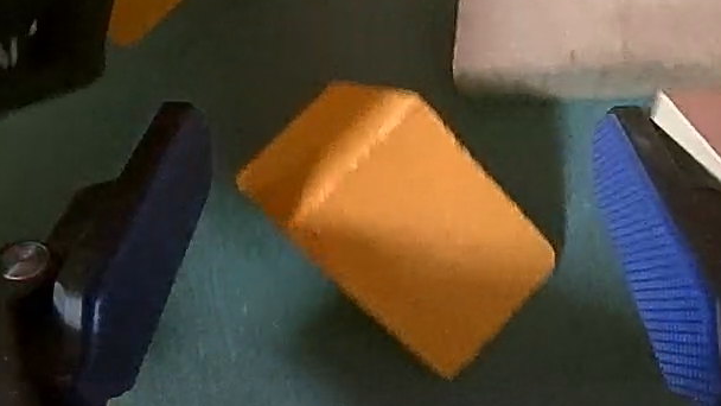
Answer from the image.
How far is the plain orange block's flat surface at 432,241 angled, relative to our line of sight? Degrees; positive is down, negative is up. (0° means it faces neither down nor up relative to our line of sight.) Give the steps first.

Normal (right, down, forward): x=0.32, y=0.22, z=-0.92
Result: 17

